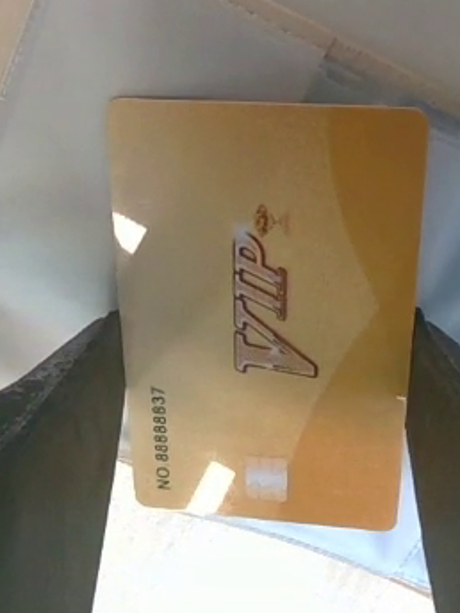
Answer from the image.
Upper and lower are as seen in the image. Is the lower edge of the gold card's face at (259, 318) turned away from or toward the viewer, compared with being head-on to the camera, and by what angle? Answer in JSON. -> {"direction": "away", "degrees": 27}
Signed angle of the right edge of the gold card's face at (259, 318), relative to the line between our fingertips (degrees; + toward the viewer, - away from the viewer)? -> 8
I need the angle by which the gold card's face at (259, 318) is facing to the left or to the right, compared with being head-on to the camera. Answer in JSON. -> {"direction": "left", "degrees": 10}
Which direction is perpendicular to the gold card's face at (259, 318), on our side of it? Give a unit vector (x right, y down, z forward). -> (-0.18, 0.44, -0.88)
